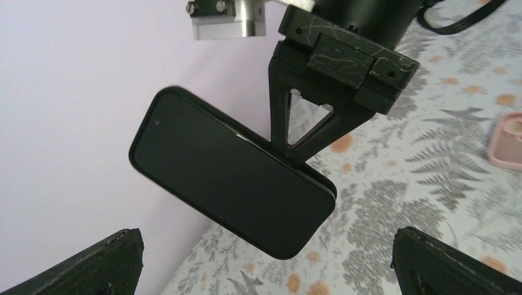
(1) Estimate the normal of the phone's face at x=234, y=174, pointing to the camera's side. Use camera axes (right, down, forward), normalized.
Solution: x=-0.13, y=0.31, z=-0.94
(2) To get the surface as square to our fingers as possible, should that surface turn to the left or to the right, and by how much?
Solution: turn it 6° right
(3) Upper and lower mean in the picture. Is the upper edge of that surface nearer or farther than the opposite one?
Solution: nearer
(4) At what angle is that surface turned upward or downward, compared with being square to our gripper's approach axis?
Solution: 7° up
